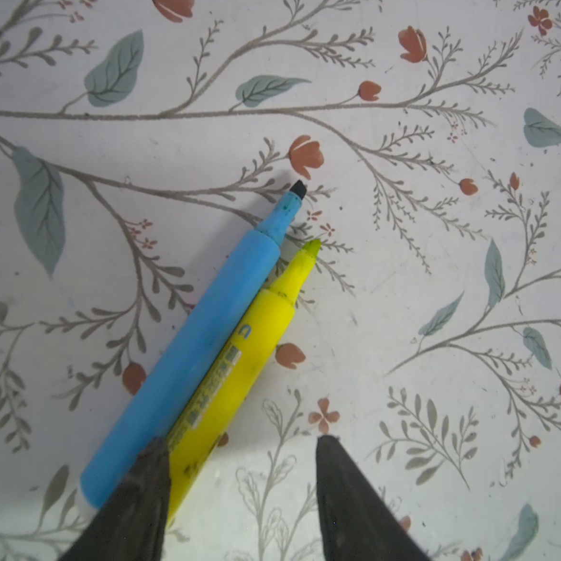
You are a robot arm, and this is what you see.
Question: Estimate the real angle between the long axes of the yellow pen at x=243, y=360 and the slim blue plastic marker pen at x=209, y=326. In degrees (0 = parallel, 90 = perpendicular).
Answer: 3°

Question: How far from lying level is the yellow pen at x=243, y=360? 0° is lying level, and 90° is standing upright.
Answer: 3°

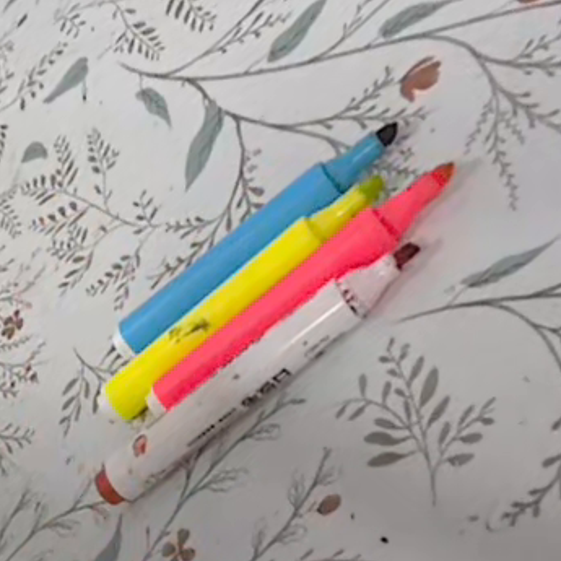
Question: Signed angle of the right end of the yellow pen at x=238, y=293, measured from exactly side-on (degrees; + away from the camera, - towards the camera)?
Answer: -14

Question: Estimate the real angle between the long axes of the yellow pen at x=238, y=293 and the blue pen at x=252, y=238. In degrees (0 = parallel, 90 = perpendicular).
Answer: 2°

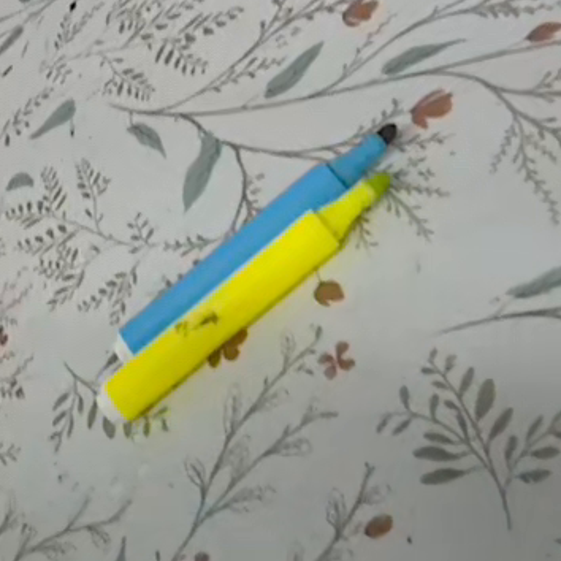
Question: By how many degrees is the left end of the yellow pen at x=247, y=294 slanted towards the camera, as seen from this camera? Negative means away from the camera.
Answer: -2

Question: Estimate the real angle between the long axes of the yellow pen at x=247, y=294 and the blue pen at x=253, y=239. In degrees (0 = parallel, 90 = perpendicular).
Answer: 2°

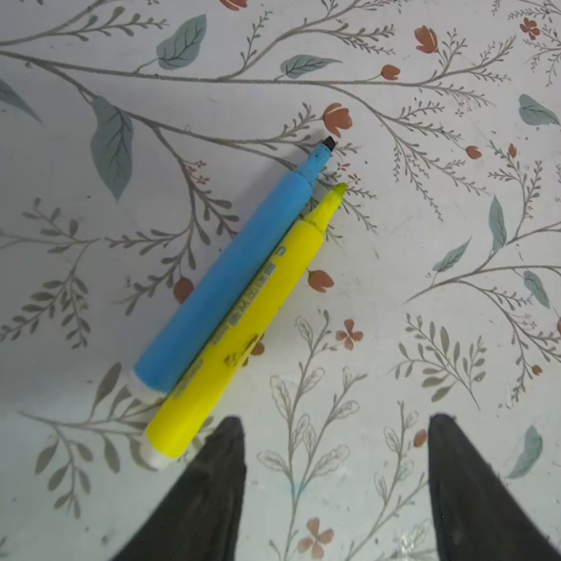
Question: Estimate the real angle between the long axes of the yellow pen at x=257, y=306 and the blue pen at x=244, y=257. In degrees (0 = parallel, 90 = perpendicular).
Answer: 2°

